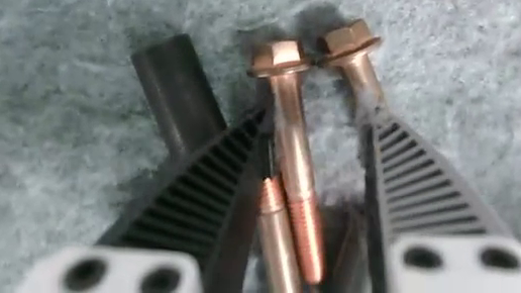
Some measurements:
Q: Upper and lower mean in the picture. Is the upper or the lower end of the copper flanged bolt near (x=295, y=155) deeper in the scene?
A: The lower end
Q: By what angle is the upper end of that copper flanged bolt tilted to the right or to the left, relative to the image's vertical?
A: To the left by 9°
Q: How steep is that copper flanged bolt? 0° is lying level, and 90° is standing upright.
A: 5°
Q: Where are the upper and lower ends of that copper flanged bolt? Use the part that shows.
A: (x=278, y=41) and (x=314, y=283)
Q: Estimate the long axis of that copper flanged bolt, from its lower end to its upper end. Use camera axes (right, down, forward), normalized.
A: (-0.16, -0.95, -0.25)
